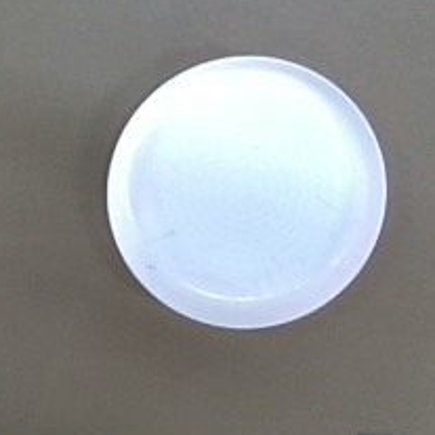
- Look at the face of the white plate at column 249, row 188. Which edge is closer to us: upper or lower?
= the upper edge
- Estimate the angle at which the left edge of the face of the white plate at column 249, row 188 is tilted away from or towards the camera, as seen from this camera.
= 5 degrees towards the camera
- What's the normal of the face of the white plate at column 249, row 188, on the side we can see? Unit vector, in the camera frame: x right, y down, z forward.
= (0.04, 0.25, -0.97)
